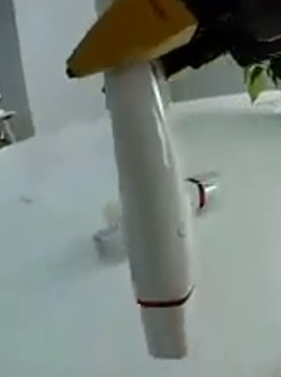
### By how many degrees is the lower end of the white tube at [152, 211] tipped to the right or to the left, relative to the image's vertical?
7 degrees right.

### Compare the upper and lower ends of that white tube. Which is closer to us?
Upper.

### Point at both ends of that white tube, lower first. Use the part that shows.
[170, 359] and [133, 64]

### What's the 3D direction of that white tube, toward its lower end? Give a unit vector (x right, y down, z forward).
x=0.13, y=0.98, z=0.14

